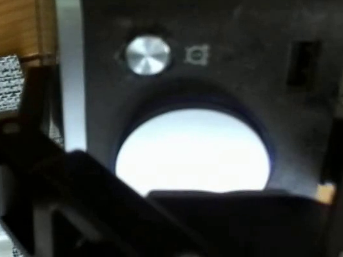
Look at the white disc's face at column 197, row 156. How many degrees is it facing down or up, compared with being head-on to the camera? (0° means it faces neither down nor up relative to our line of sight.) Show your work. Normal (right, down, forward): [0.13, 0.56, -0.82]
Result: 37 degrees down
